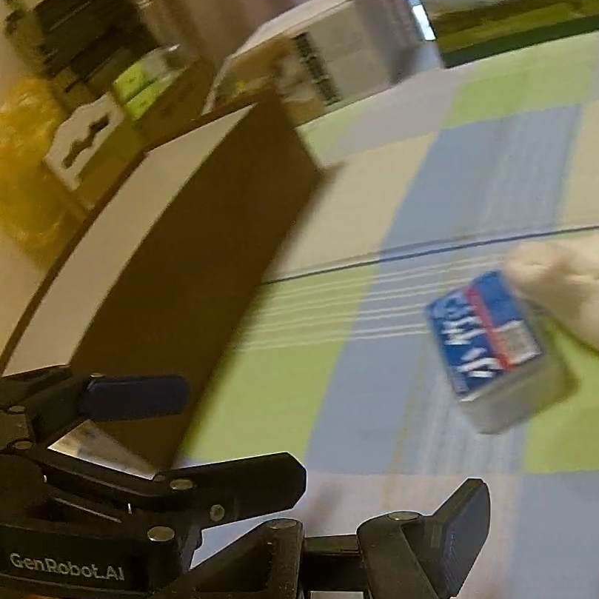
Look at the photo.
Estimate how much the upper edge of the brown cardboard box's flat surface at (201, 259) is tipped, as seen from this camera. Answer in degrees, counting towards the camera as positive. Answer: -6
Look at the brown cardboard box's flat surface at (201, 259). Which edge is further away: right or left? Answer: right
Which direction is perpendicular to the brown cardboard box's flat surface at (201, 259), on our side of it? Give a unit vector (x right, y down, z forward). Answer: x=0.74, y=-0.04, z=-0.67
